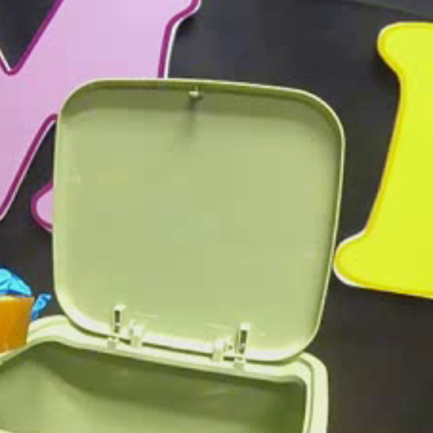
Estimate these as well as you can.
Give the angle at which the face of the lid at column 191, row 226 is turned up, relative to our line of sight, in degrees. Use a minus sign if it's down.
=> -11
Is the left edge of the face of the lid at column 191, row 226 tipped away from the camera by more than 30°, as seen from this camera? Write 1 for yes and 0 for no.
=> 0
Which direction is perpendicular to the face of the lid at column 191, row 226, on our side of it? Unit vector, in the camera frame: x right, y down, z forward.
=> x=-0.21, y=0.17, z=-0.96
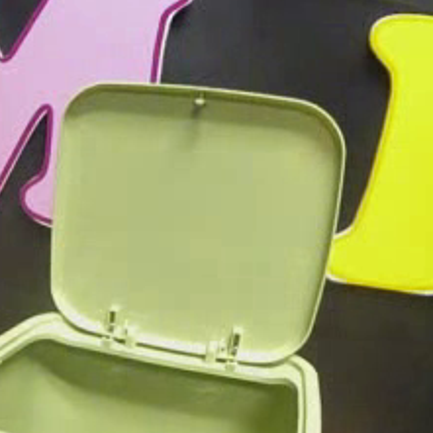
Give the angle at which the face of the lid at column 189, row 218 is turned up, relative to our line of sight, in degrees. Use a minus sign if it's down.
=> -13
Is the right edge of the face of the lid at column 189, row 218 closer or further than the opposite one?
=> Closer
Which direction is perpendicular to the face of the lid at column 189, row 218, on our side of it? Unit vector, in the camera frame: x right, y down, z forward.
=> x=-0.17, y=0.22, z=-0.96
